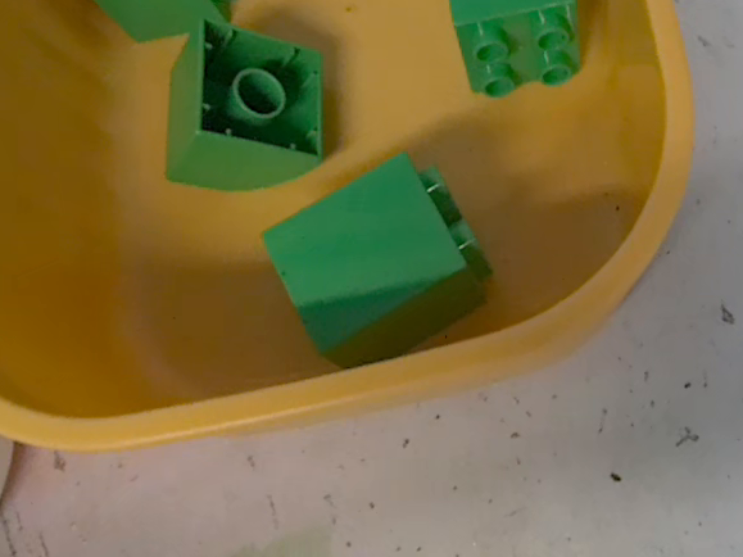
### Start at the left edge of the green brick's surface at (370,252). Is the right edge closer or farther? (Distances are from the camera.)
closer

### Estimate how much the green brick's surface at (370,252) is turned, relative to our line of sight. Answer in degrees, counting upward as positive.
17

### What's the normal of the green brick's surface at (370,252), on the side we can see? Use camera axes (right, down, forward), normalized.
[-0.26, -0.25, -0.93]

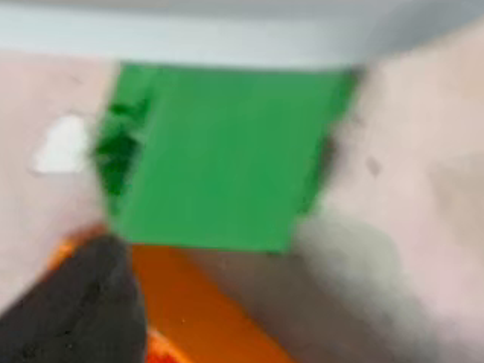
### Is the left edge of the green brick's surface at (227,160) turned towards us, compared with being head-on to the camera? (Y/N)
Y

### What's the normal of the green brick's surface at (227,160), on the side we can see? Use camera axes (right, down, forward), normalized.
[0.29, 0.39, -0.88]

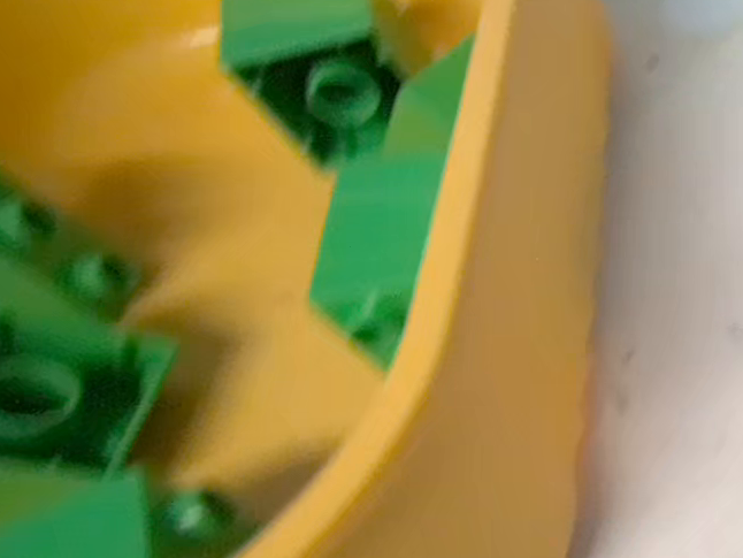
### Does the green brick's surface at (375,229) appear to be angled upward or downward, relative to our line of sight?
upward

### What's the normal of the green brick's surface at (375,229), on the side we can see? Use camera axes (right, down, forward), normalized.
[-0.54, -0.62, -0.56]

